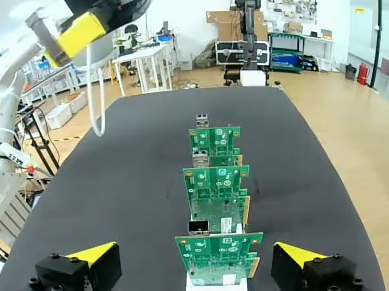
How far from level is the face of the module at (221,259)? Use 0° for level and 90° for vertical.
89 deg

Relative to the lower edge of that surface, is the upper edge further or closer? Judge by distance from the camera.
closer

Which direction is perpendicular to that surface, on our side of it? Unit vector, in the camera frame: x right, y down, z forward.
x=-0.05, y=0.58, z=-0.81

